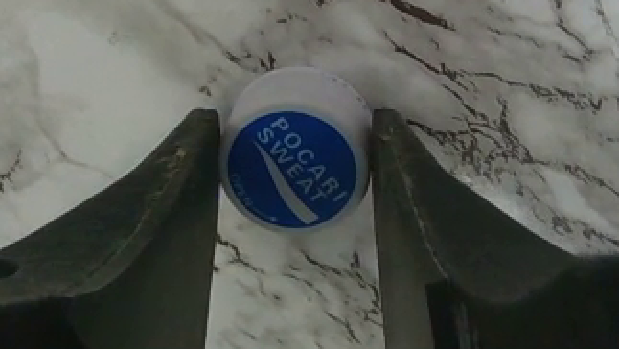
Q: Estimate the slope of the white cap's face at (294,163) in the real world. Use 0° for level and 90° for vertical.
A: 4°
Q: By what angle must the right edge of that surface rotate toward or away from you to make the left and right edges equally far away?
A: turn it away from me by 6°
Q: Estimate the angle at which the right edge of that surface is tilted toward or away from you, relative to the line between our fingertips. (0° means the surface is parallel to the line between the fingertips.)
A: toward me by 3°
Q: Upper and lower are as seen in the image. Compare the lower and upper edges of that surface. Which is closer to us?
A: the upper edge
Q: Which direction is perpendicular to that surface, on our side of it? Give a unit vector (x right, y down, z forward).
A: (-0.07, 0.47, -0.88)
